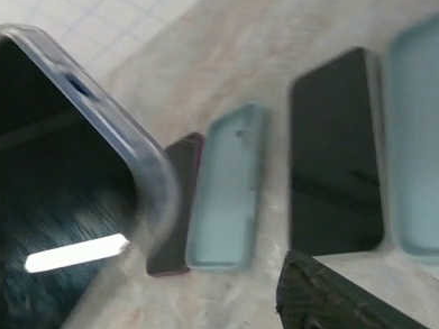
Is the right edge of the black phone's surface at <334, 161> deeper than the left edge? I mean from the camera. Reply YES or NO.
NO
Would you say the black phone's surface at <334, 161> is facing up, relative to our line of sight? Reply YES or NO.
YES
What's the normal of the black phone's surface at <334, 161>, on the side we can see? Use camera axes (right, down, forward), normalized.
[-0.77, -0.32, -0.55]
